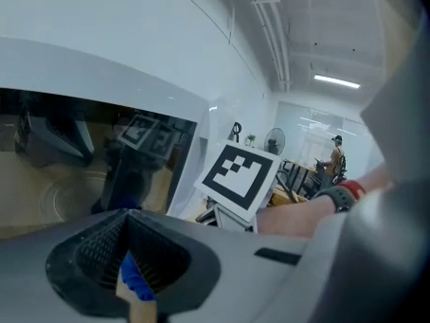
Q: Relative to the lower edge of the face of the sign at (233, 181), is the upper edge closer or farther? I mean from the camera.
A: farther
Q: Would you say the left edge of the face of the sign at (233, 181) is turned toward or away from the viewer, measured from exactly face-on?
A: away
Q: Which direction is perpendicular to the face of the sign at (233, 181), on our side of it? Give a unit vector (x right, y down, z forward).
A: (-0.25, -0.44, -0.86)
